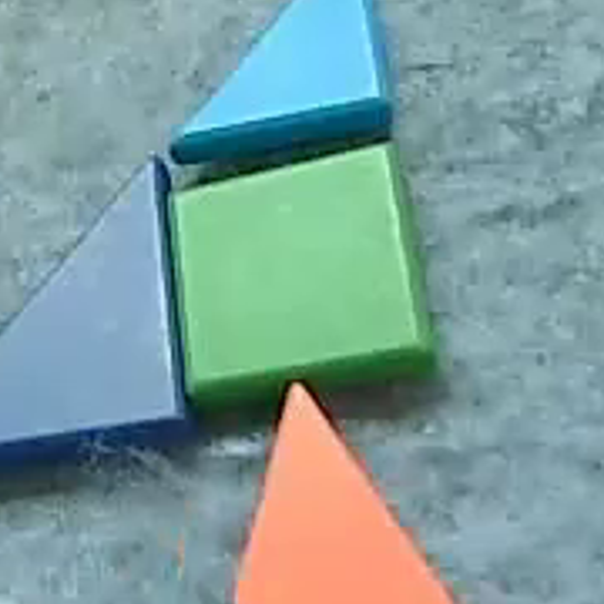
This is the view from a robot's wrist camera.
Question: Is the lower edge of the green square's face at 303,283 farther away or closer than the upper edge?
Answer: closer

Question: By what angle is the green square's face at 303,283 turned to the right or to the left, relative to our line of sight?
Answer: to the left by 12°

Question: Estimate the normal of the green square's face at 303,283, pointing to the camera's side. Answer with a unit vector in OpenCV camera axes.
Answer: (-0.19, -0.39, -0.90)

